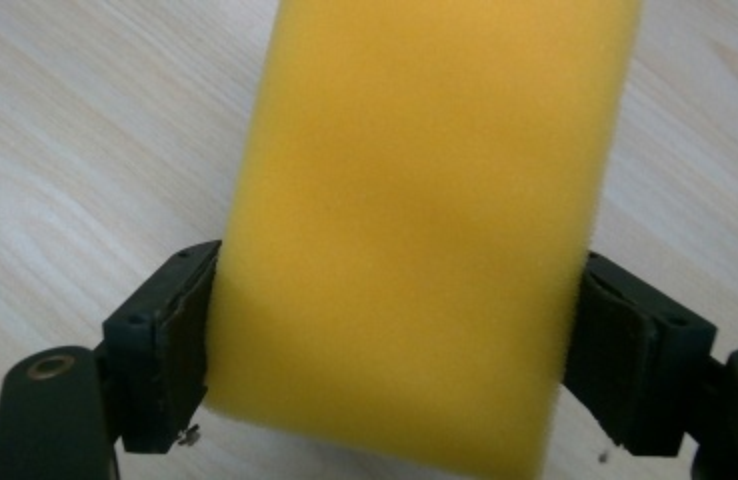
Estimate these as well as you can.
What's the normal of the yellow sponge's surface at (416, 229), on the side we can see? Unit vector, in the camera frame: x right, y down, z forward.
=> x=0.00, y=0.01, z=-1.00
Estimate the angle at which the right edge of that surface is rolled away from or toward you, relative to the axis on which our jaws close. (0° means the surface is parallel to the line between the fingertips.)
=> 4 degrees toward me
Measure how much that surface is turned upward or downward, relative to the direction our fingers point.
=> 18 degrees upward
